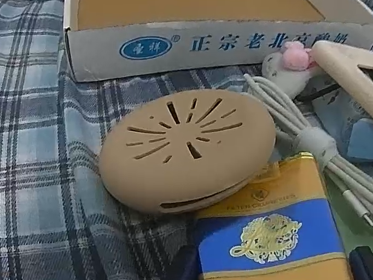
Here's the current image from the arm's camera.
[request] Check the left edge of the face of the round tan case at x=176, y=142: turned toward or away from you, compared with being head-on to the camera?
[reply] away
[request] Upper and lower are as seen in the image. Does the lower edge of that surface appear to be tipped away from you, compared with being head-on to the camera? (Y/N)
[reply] N
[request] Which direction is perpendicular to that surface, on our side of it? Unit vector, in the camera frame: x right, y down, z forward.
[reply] (-0.21, -0.76, -0.61)
